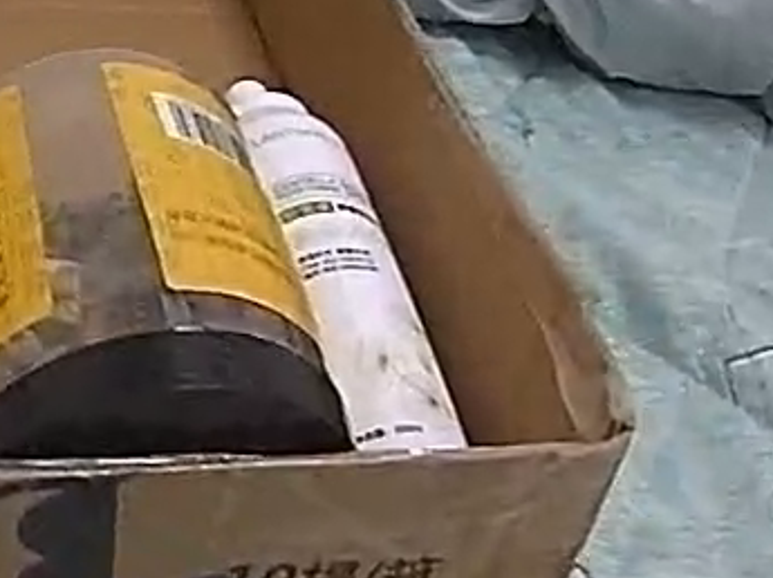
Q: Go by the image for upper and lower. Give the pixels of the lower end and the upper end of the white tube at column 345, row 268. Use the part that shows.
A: column 424, row 467 and column 255, row 74
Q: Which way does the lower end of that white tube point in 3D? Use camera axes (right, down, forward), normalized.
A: [0.32, 0.64, -0.70]
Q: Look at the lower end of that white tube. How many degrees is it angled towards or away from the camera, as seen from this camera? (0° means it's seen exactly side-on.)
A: Towards by 47°
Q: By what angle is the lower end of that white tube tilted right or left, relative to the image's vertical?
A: Right by 23°
